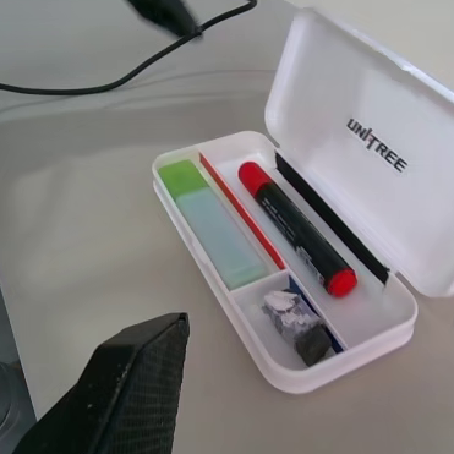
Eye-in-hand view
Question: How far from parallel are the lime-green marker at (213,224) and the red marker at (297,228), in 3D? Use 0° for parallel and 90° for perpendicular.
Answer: 4 deg

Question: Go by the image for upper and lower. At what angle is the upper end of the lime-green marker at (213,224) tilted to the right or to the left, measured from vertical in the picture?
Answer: 33 deg left

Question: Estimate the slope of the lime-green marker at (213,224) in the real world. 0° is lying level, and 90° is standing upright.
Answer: 4 deg

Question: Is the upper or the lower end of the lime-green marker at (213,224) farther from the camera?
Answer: Upper

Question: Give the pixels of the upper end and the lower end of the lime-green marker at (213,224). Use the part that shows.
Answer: (172,160) and (252,284)

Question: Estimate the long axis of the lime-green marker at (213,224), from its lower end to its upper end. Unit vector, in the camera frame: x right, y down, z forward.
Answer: [-0.42, -0.64, 0.65]

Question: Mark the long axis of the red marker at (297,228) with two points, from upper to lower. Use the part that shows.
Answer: (242,164) and (350,291)

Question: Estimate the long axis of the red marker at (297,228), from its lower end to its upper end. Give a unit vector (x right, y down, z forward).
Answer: [-0.41, -0.59, 0.70]

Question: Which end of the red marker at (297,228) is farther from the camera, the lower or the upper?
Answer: Upper

